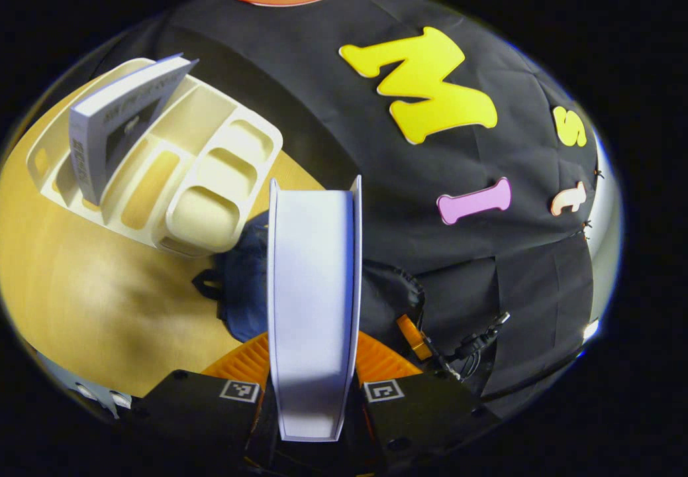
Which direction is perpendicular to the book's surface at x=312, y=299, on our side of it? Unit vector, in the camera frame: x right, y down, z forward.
(0.16, -0.12, -0.98)

